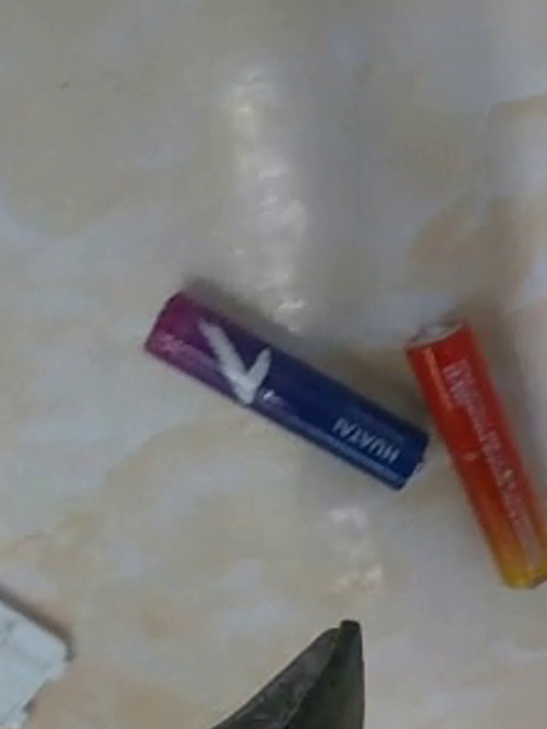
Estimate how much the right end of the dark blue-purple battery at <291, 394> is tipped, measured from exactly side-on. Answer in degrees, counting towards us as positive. -3
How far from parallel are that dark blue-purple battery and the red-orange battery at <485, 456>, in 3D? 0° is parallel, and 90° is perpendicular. 37°
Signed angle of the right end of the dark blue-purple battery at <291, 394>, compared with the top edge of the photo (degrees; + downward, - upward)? 29
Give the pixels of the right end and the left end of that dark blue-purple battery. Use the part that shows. <419, 464> and <156, 319>
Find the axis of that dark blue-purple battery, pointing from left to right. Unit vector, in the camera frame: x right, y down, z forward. (0.87, 0.49, 0.02)
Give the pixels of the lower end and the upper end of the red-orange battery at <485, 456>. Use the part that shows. <539, 584> and <431, 328>
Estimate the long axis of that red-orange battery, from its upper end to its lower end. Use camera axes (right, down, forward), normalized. (0.42, 0.89, 0.19)
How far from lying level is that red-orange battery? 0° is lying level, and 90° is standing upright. 1°
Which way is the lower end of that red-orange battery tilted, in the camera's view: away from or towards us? away
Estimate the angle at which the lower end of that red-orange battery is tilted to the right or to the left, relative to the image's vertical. right by 23°
